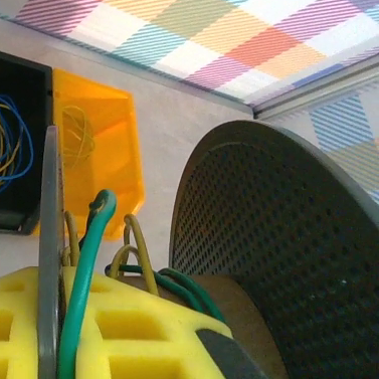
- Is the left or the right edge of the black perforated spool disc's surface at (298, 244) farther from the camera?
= Left
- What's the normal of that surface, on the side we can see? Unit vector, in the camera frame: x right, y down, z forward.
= [-0.90, 0.02, -0.43]
